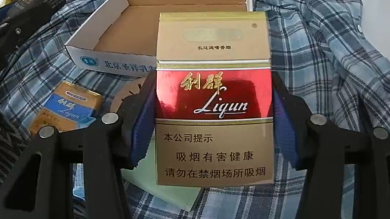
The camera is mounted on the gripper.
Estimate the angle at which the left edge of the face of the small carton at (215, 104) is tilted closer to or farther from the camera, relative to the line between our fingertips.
Farther from the camera by 2°.
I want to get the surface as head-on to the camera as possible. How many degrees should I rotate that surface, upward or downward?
Turn it upward by 2°.
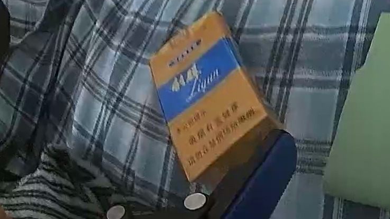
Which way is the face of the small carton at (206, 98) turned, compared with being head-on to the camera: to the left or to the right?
To the left.
